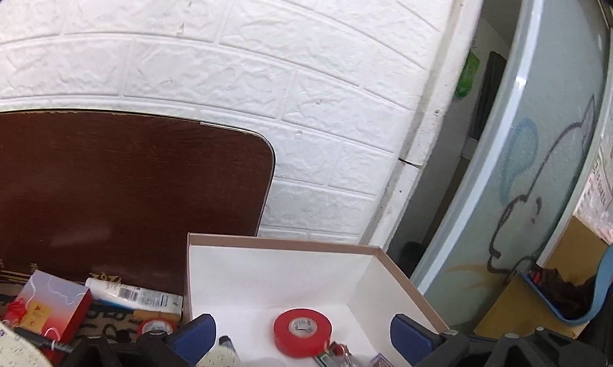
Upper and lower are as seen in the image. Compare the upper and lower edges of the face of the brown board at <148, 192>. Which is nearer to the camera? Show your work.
Normal (right, down, forward): x=0.31, y=0.35, z=-0.88
Result: Upper
